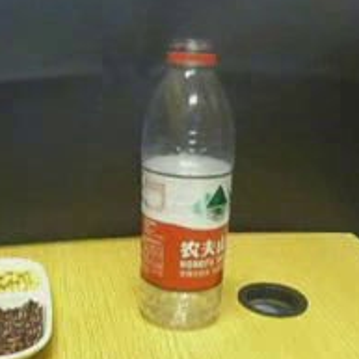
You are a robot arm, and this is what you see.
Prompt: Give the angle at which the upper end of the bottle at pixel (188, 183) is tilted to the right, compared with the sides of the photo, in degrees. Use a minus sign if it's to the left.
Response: 2

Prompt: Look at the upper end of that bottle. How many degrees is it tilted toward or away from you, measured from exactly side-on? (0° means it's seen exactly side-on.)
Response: 9° toward.

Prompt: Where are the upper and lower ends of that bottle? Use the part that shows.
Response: (191, 39) and (180, 328)

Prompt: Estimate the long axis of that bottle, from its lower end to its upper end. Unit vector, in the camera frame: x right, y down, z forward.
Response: (0.04, -0.99, -0.14)

